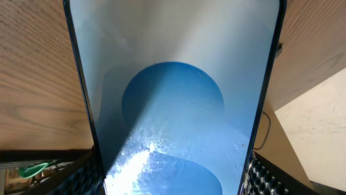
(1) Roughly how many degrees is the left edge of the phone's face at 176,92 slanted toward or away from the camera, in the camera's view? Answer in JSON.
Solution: {"direction": "away", "degrees": 1}
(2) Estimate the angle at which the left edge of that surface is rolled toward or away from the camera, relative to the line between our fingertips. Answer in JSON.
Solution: {"direction": "away", "degrees": 1}
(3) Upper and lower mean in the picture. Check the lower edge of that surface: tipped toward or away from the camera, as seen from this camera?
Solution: away
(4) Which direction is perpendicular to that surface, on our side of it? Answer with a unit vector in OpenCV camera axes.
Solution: x=-0.03, y=0.40, z=-0.92
